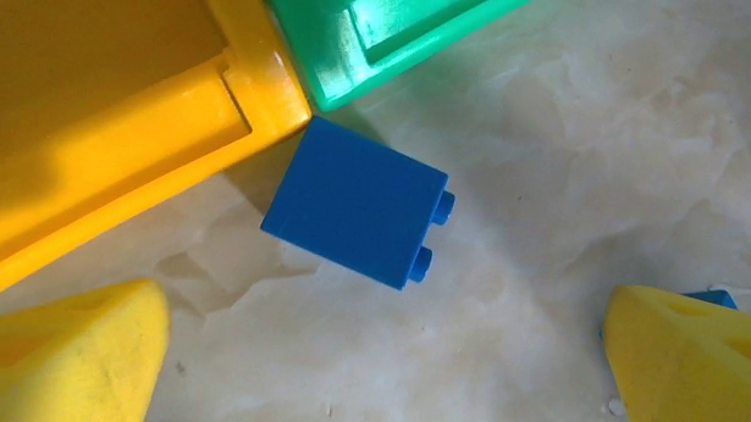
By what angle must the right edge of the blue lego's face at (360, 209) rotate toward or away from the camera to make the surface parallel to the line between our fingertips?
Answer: turn it 5 deg toward the camera
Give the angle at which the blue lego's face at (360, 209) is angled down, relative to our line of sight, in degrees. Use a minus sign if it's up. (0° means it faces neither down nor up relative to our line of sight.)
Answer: -2
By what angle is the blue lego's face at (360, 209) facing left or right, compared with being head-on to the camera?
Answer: 2 deg right
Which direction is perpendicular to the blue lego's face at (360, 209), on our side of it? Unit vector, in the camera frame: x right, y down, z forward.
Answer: [0.07, -0.04, -1.00]
